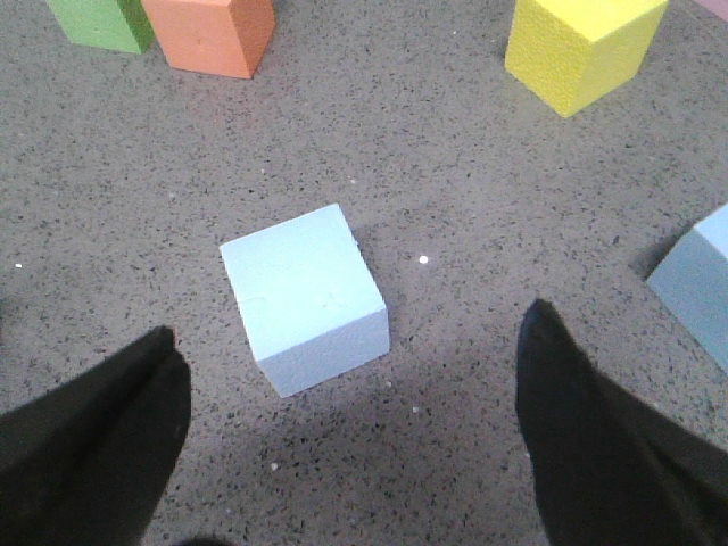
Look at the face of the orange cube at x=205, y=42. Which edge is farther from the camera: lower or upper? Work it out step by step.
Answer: Normal (right, down, forward): [-0.24, 0.88, -0.41]
Result: lower
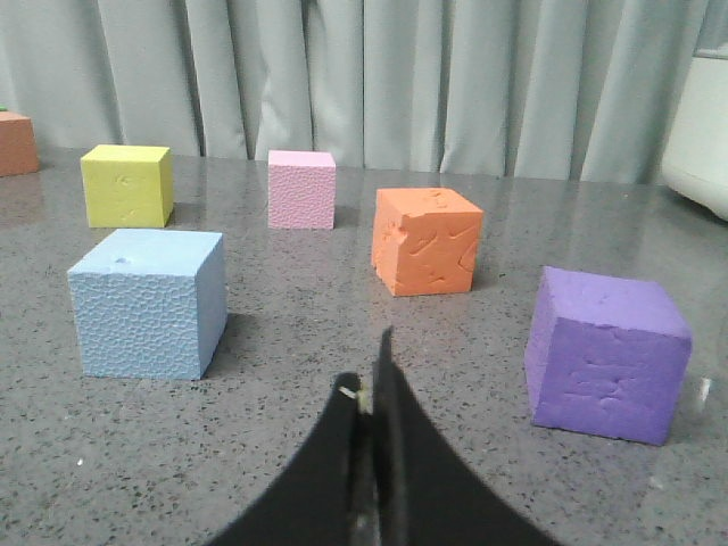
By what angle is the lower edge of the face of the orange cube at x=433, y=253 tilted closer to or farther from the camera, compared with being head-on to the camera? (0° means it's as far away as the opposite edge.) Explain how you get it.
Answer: Normal (right, down, forward): [0.25, 0.41, -0.88]
Result: 24 degrees farther
